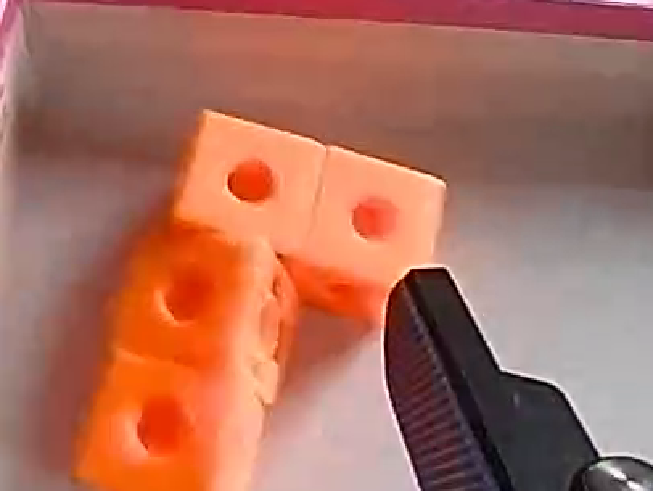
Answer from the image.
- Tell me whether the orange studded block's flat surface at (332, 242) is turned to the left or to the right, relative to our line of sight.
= Right
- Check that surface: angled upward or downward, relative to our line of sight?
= Up
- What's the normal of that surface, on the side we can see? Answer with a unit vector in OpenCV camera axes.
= x=0.16, y=-0.30, z=-0.94
